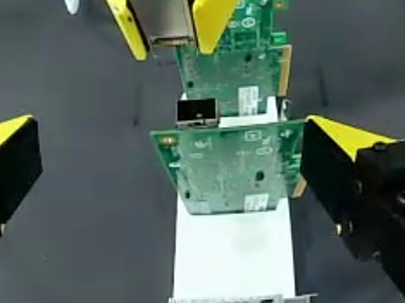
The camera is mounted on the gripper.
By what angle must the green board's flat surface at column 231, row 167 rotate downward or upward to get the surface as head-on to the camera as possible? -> turn it 67 deg upward
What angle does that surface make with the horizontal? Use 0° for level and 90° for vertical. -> 89 deg
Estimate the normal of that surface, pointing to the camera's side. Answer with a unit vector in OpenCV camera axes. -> x=0.02, y=0.90, z=-0.43
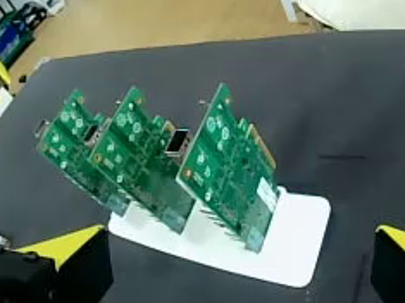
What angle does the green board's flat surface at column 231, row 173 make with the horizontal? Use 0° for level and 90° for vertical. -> 90 deg
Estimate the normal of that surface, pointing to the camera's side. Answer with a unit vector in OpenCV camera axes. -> x=0.81, y=0.08, z=-0.59
